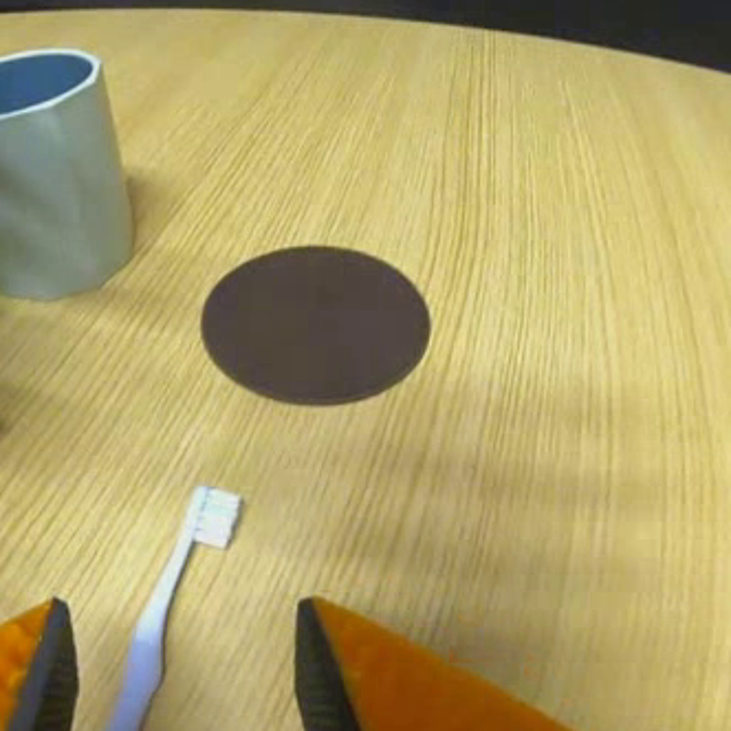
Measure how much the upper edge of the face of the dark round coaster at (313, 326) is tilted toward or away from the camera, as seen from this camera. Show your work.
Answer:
Normal (right, down, forward): [0.07, -0.64, -0.77]
Result: away by 43°
